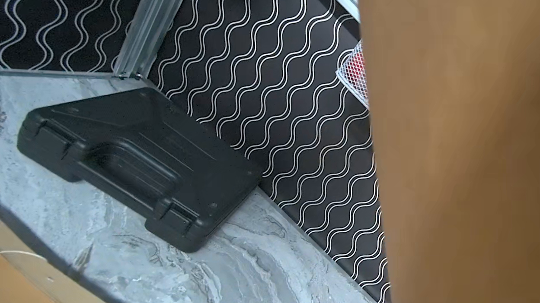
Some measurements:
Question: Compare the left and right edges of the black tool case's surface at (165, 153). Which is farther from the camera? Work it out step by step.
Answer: Normal (right, down, forward): x=0.50, y=-0.71, z=-0.50
Result: the right edge

